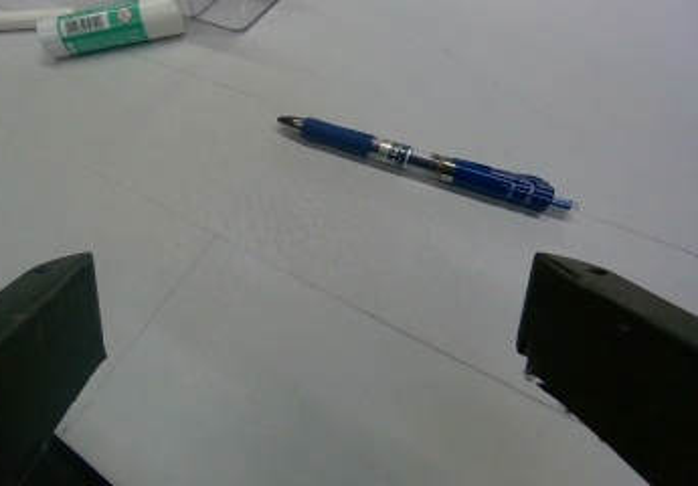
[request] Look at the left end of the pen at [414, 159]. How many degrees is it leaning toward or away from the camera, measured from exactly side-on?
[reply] Away from the camera by 5 degrees
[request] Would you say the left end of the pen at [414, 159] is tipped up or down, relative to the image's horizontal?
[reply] Up
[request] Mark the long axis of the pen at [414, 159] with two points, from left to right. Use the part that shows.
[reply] [278, 120] and [573, 206]
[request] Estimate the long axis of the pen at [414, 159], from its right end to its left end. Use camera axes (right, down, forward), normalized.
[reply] (-0.93, -0.34, 0.15)
